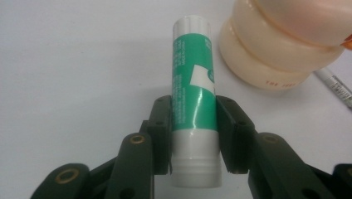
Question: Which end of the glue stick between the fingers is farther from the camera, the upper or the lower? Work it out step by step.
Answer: Ends: upper (191, 15); lower (195, 187)
Axis, lower to upper (right, down, forward): x=0.01, y=-0.95, z=0.30
Result: upper

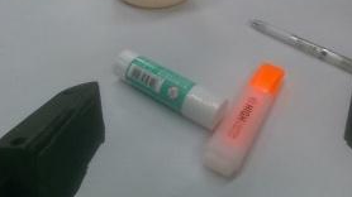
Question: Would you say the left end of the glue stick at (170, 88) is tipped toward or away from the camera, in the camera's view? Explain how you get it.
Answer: Ends: left (116, 60); right (223, 116)
Axis, right to left (right, down, forward): x=-0.83, y=-0.44, z=0.35
Result: away

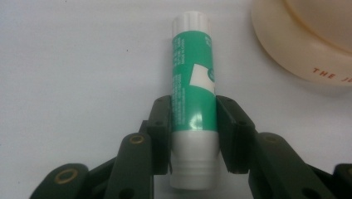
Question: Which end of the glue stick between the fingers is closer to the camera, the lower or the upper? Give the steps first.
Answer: Ends: lower (196, 189); upper (191, 11)
Axis, upper to lower (right, down, forward): x=0.01, y=0.99, z=-0.16
Result: lower

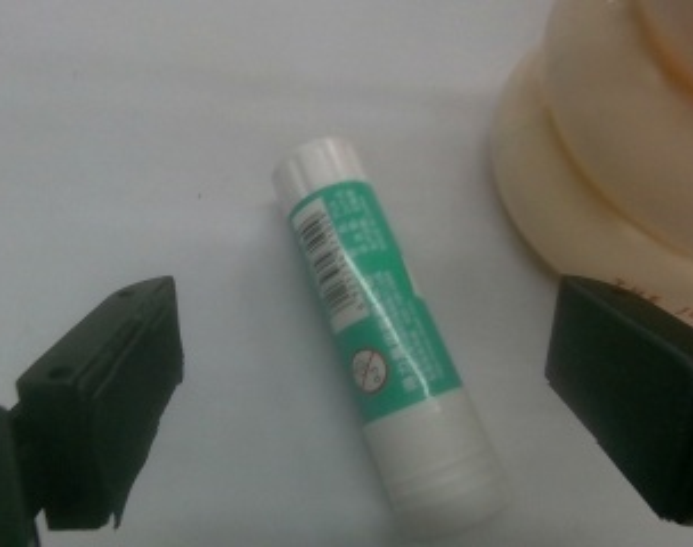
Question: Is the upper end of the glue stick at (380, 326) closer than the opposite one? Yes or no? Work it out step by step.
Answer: Ends: upper (307, 144); lower (462, 529)
Axis, lower to upper (right, down, forward): x=-0.35, y=-0.90, z=0.25
Result: no

